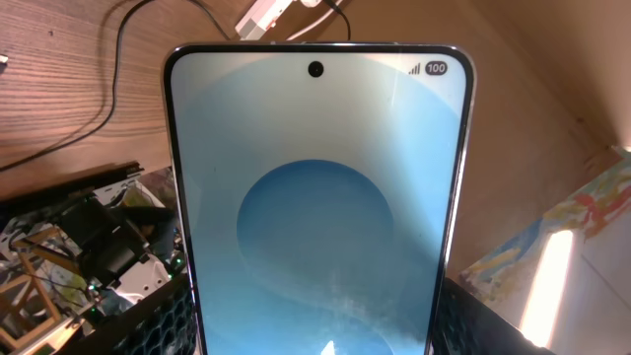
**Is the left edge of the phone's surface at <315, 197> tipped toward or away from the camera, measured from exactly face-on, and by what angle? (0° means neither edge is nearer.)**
2° away

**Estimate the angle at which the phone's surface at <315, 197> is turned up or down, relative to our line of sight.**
21° down

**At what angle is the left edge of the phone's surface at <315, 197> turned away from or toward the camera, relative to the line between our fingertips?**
2° away

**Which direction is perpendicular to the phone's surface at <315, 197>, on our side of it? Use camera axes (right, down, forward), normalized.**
[-0.04, 0.30, -0.95]

